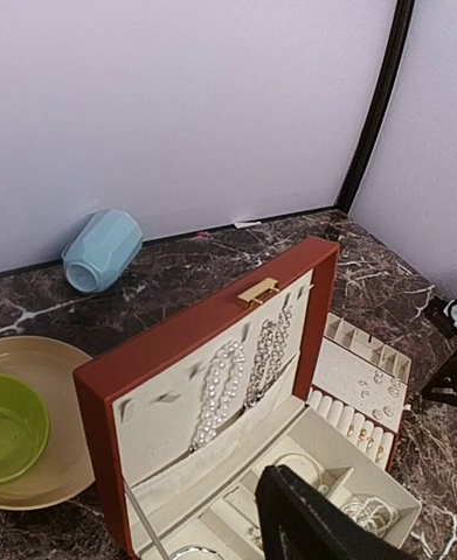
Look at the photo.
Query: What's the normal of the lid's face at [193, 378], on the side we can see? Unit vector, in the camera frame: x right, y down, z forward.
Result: [0.79, 0.33, -0.53]
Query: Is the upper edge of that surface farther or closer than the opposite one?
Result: Closer
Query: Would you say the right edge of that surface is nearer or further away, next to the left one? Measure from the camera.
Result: Further away
